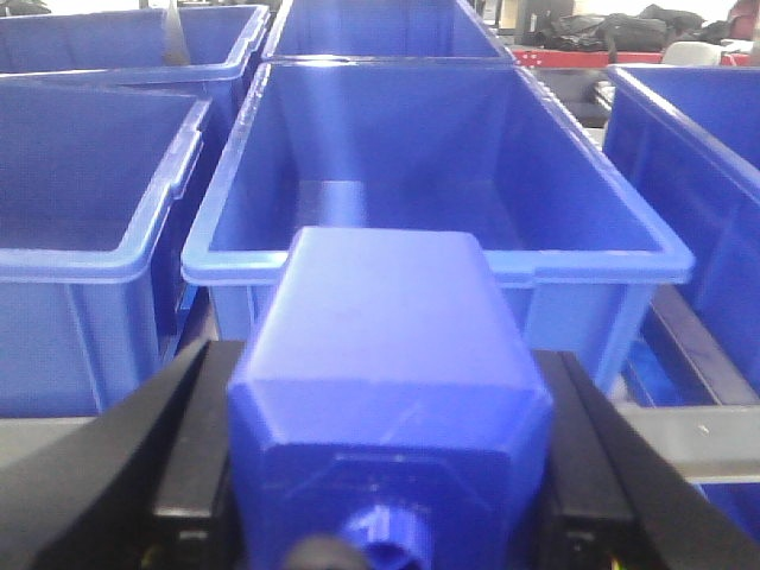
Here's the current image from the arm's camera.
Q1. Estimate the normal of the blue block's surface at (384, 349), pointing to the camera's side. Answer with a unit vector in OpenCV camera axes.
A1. (0.04, -0.86, -0.50)

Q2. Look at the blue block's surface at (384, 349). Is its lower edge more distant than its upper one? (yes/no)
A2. No

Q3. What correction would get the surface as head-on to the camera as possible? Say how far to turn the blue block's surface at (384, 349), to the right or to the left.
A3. Turn it 4° left

